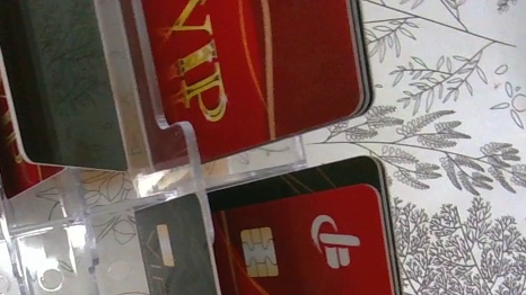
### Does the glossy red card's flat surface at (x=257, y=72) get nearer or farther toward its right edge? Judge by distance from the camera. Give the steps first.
Normal (right, down, forward): [-0.53, 0.02, -0.85]
Result: Nearer

